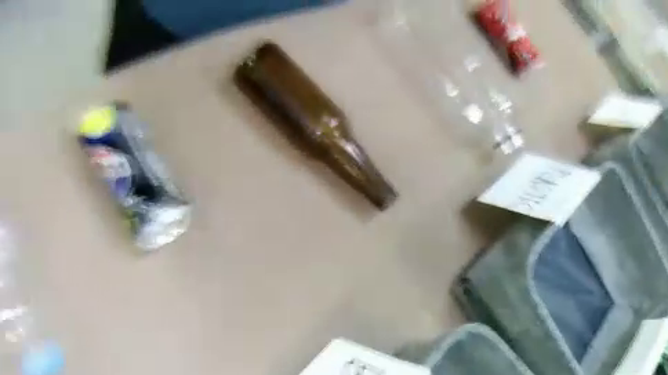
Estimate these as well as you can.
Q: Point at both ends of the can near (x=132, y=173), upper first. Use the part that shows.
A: (x=94, y=105) and (x=173, y=240)
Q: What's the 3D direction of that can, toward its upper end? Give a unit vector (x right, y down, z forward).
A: (-0.56, -0.82, 0.13)
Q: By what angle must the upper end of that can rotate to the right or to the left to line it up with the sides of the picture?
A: turn it 31 degrees right
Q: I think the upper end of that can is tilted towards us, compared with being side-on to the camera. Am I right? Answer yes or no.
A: no
